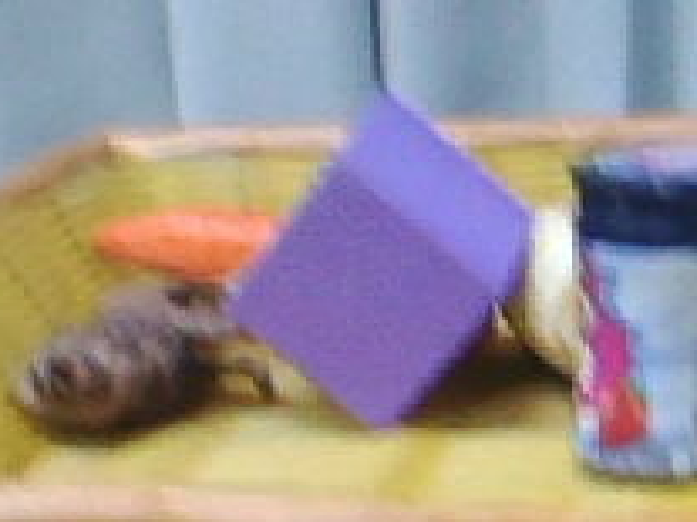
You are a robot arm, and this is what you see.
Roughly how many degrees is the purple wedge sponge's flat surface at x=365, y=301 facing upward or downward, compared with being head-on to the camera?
down by 25 degrees
